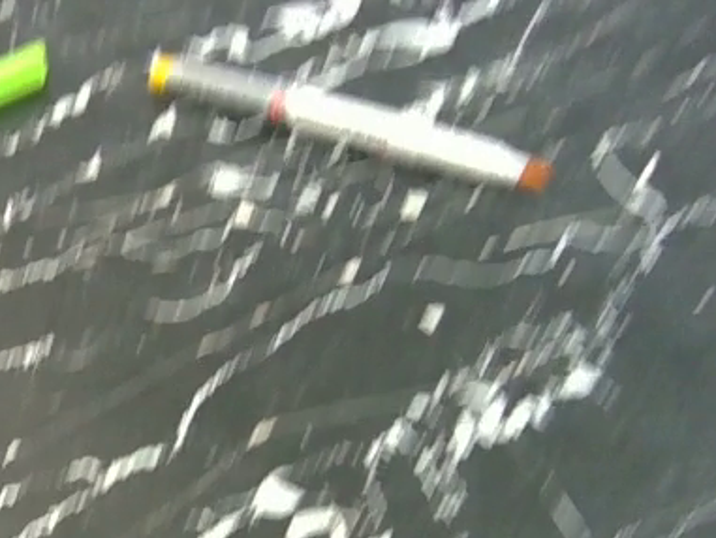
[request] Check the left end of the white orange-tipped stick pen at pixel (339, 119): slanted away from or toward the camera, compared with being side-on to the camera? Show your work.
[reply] Ends: left (151, 65); right (549, 179)
Axis, right to left (right, down, forward): [-0.89, -0.40, 0.23]
Result: away
